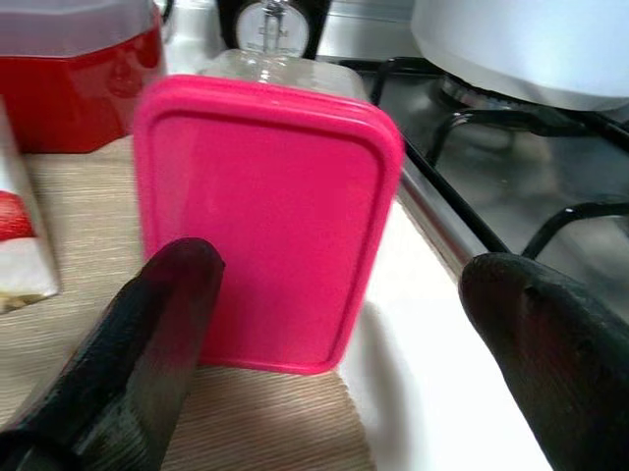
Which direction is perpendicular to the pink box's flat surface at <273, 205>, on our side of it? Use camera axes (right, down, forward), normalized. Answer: [0.02, 0.53, -0.85]
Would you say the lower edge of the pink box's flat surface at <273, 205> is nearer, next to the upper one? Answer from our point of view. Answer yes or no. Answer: no
